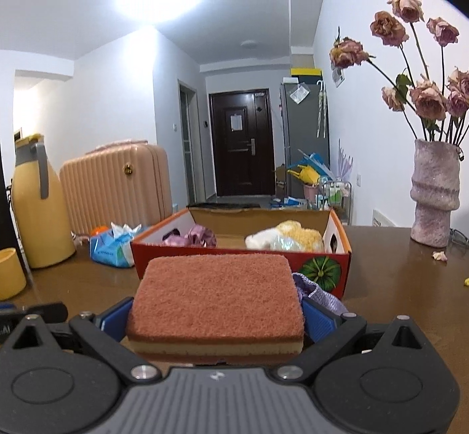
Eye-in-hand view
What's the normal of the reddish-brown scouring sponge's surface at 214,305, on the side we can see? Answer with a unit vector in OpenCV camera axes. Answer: x=0.01, y=-0.87, z=-0.49
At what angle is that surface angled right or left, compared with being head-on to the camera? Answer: left by 3°
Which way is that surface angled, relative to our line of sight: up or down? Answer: up
